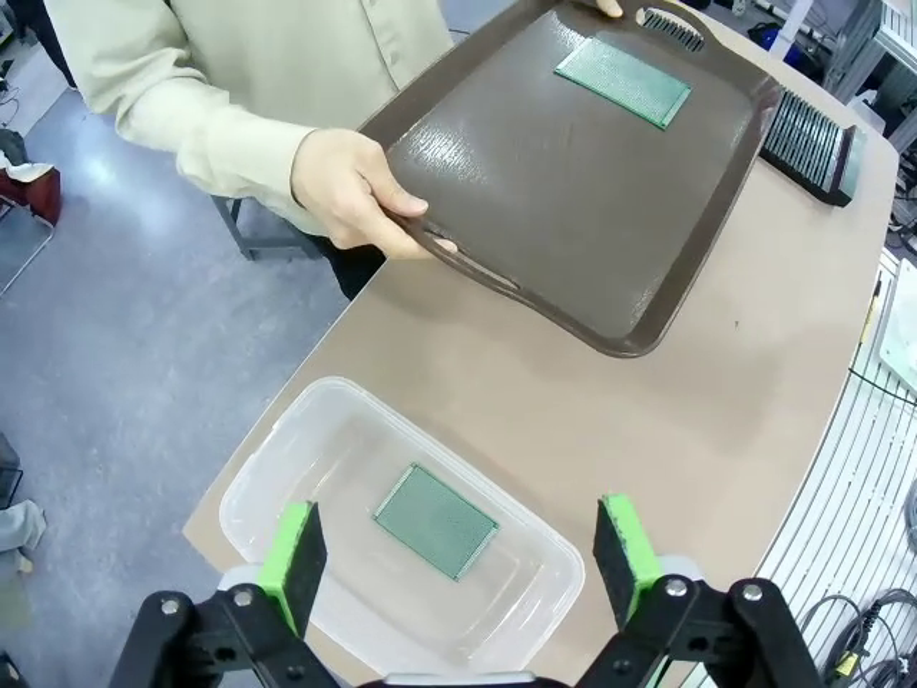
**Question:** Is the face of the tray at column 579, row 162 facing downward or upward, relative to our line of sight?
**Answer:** up

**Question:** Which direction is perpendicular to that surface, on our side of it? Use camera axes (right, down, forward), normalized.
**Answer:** [-0.08, -0.26, -0.96]

